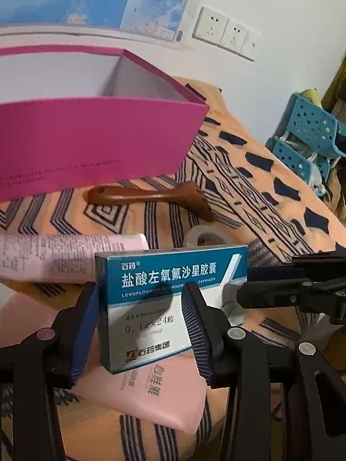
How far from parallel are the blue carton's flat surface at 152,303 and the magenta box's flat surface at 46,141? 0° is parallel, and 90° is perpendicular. 53 degrees
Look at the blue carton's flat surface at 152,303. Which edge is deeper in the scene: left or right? right
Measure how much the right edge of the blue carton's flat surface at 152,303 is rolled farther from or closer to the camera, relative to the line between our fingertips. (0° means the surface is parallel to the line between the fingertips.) 29 degrees farther
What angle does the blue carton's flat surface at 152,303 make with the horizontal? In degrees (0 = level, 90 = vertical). 40 degrees
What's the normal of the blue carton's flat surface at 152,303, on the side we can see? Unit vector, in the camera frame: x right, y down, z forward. x=0.61, y=-0.01, z=-0.80
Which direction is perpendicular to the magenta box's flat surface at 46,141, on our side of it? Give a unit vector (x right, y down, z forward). x=0.50, y=0.78, z=-0.38
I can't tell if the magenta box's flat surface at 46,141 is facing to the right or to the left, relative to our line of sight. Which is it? right
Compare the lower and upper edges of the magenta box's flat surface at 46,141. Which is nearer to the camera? upper
